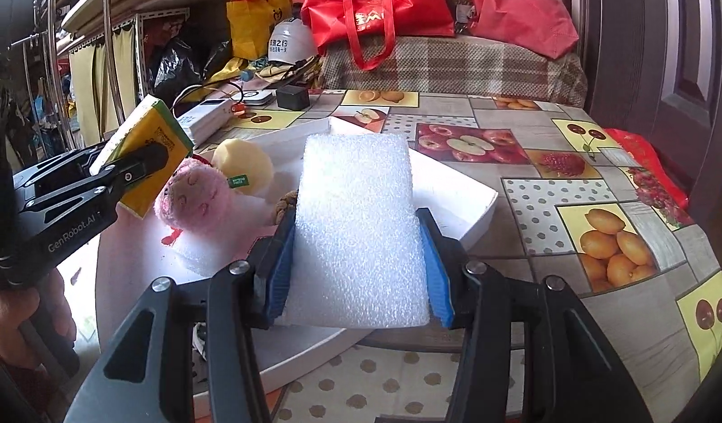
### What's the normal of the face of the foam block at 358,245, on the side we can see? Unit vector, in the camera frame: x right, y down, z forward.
[-0.10, -0.37, -0.92]

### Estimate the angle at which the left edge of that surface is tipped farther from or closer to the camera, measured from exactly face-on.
Farther by 7°

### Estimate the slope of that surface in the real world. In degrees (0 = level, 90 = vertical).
28°

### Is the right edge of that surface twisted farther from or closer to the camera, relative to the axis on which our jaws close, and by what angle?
Closer by 7°

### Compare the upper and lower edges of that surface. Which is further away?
Upper

